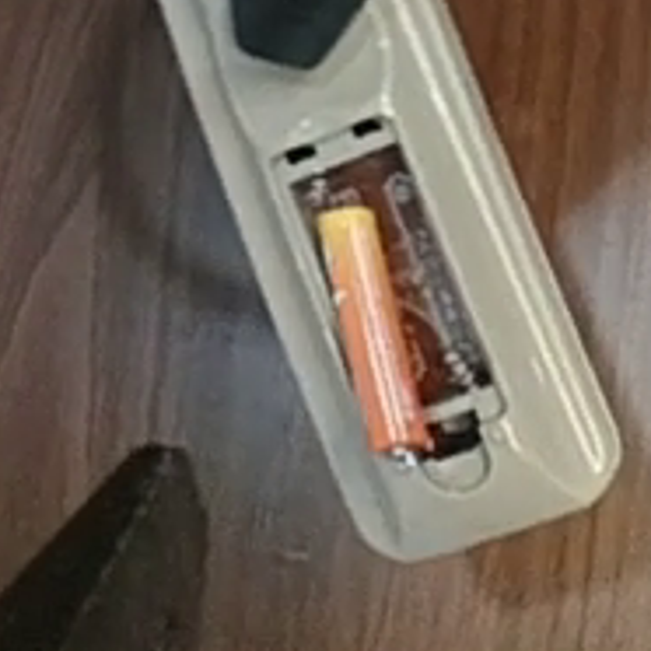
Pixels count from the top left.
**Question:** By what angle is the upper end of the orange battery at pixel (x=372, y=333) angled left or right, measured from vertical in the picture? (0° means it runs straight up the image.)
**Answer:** 13 degrees left

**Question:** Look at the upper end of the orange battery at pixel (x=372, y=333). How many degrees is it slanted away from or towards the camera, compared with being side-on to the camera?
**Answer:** 4 degrees away

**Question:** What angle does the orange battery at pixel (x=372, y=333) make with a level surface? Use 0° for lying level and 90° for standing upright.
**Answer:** 8 degrees

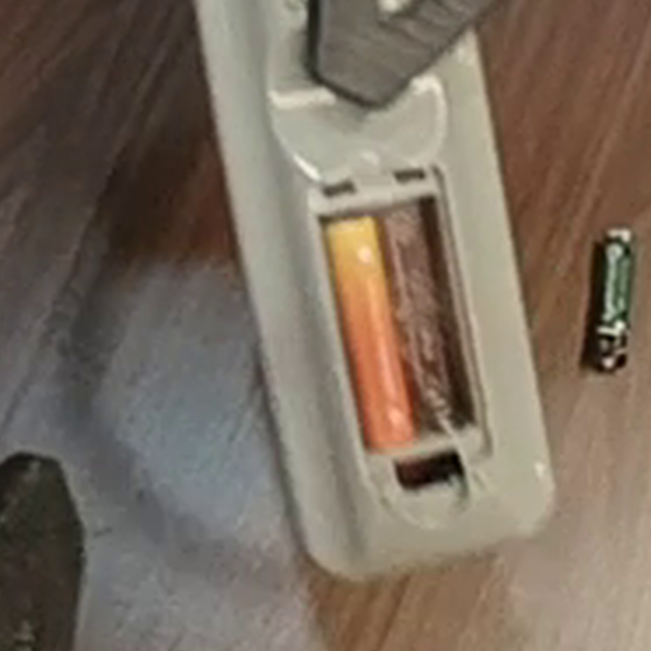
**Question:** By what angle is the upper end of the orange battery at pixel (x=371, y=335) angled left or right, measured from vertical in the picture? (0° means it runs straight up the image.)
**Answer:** 11 degrees left

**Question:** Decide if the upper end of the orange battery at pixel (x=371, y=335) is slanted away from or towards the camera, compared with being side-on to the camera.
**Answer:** towards

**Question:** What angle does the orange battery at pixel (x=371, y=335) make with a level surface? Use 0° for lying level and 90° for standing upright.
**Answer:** 32 degrees

